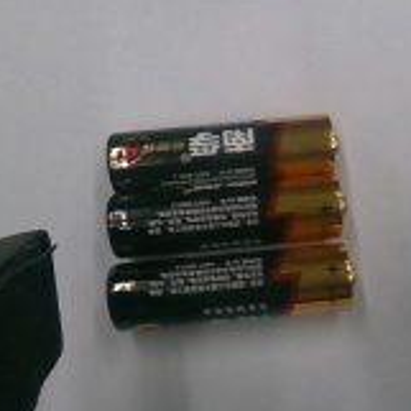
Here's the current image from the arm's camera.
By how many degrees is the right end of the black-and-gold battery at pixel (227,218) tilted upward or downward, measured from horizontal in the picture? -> Up by 4°.
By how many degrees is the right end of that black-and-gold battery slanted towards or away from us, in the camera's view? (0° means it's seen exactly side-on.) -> Towards by 3°.
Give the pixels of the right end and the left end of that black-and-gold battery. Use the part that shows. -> (344,210) and (107,225)
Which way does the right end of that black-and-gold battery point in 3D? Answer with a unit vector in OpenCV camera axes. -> [0.99, -0.07, -0.08]
